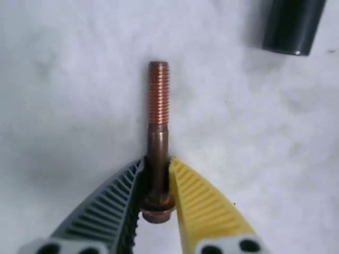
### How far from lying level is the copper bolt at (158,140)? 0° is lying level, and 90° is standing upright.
2°

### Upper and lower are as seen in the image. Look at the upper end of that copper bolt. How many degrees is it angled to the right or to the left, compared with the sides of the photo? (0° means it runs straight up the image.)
right by 1°

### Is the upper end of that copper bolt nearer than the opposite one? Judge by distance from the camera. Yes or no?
yes

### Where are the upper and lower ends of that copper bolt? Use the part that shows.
(159,61) and (157,223)

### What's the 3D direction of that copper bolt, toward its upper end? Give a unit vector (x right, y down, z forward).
x=0.03, y=-0.96, z=-0.29

